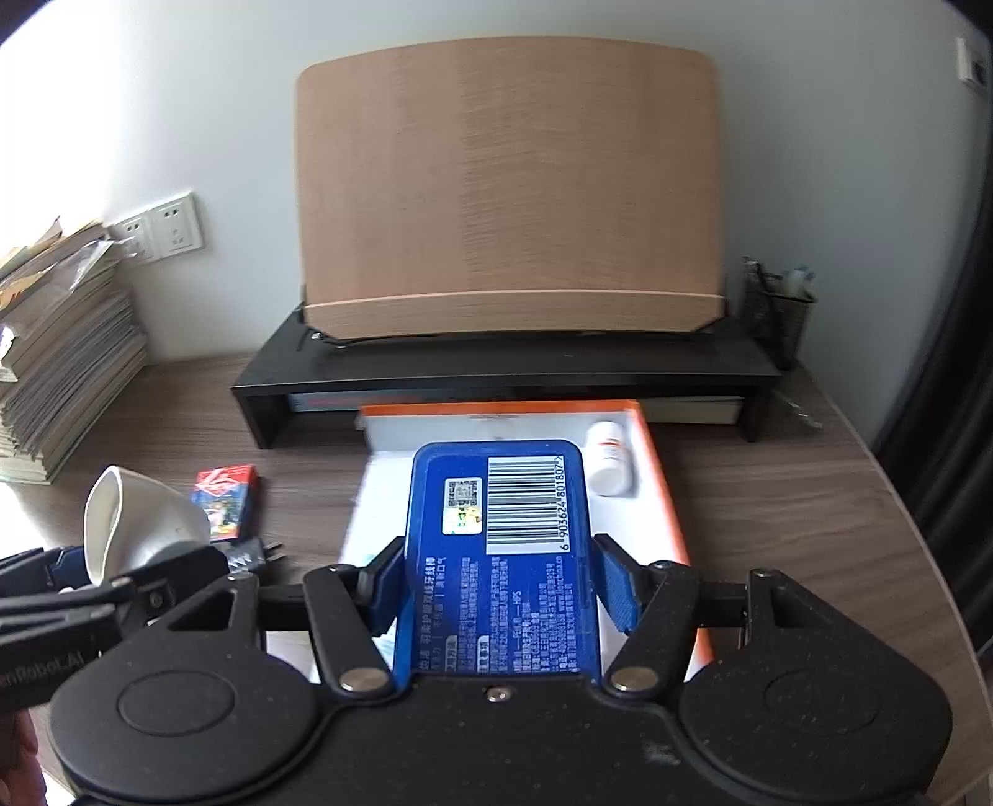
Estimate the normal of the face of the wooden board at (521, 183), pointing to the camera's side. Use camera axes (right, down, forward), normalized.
[-0.06, 0.36, -0.93]
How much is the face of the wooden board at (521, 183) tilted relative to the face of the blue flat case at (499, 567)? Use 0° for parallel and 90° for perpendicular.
62 deg
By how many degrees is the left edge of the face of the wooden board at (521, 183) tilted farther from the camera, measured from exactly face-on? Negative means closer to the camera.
0
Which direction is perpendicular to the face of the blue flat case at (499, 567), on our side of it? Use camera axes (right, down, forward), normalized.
[-0.05, -0.66, -0.75]
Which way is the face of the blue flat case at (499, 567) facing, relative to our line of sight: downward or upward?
Upward
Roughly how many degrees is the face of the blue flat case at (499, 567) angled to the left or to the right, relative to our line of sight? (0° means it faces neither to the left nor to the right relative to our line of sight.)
To the left by 3 deg
